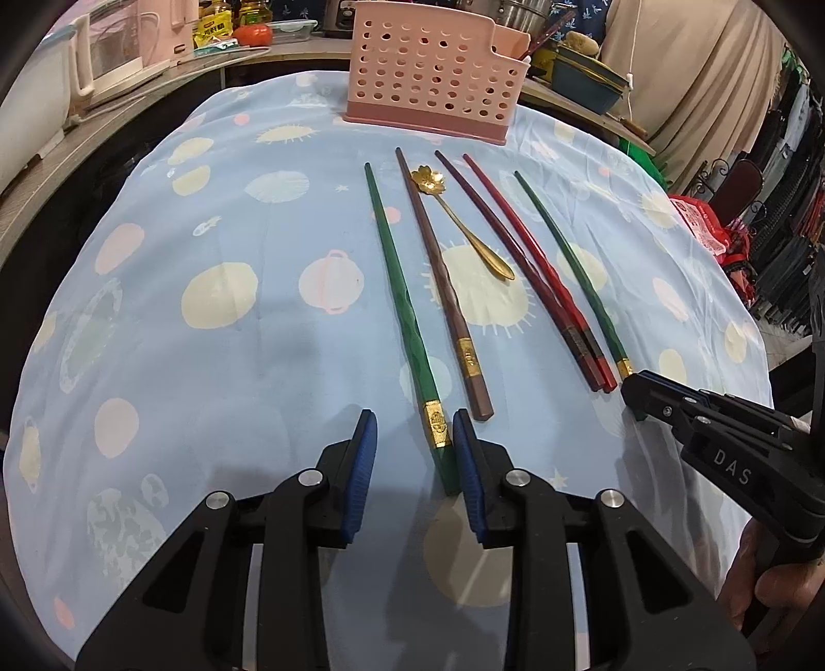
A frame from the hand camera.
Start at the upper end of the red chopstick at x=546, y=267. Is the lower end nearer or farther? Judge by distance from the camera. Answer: nearer
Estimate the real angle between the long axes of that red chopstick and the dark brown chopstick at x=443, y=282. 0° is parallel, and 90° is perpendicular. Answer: 5 degrees
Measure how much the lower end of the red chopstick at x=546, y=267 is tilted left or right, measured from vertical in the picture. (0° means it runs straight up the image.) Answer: right by 33 degrees
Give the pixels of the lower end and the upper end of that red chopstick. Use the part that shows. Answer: x=614, y=389 and x=463, y=154
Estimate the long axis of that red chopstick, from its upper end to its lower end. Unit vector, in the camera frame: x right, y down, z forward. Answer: [0.27, 0.84, -0.47]
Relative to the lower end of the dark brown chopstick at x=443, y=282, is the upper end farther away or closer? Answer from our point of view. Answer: farther away
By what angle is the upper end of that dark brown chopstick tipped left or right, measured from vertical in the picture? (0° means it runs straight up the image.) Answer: left by 18 degrees
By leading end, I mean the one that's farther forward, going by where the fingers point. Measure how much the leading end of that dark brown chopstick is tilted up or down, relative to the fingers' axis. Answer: up by 45 degrees
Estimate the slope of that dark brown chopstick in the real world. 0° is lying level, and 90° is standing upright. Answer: 0 degrees
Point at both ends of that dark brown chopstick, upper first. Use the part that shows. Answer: x=396, y=147 and x=485, y=420
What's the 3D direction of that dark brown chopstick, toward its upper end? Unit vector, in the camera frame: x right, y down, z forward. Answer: [-0.19, -0.85, 0.49]
